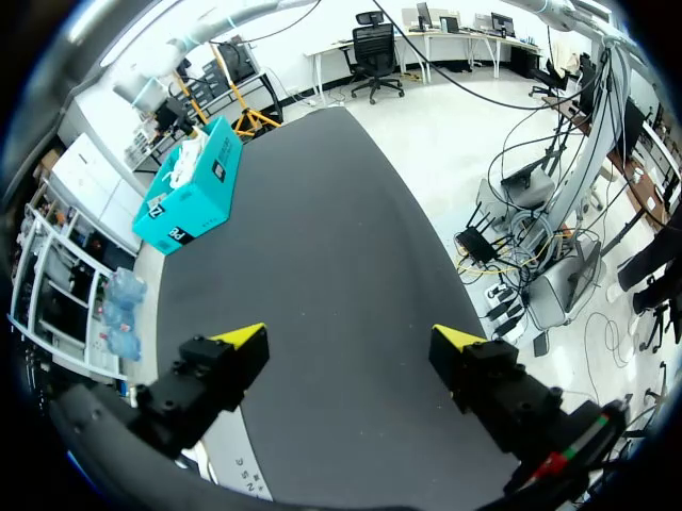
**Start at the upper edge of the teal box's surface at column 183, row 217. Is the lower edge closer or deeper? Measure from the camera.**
deeper

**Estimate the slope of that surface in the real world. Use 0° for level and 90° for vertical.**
89 degrees

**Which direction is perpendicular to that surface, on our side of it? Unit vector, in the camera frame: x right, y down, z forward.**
[0.26, 0.82, -0.51]

